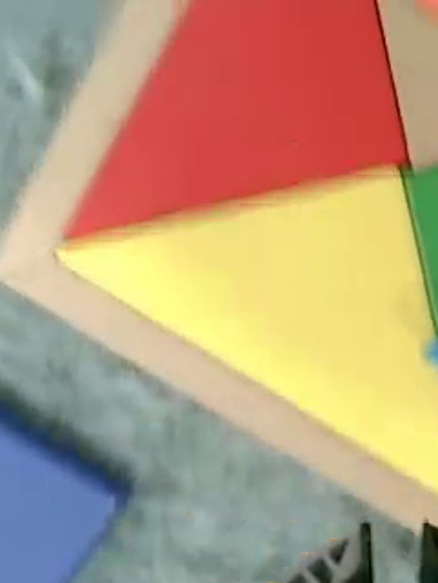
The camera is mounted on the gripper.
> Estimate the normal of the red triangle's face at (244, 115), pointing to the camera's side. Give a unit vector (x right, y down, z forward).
[-0.32, 0.02, -0.95]
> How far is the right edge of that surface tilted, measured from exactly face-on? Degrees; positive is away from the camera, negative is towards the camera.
-17
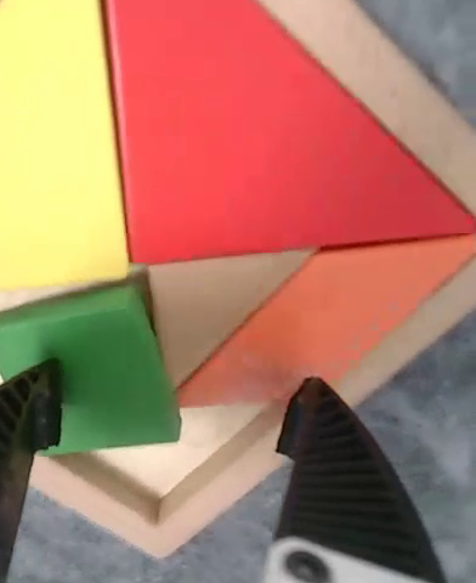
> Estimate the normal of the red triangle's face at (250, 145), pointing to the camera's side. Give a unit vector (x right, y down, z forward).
[0.24, 0.41, -0.88]
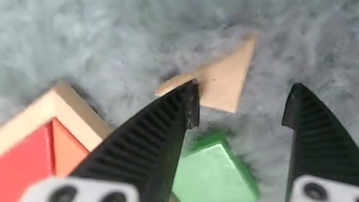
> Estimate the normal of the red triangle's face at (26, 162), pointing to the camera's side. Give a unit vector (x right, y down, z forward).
[-0.21, 0.51, -0.83]
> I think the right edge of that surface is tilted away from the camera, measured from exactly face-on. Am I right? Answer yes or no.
No
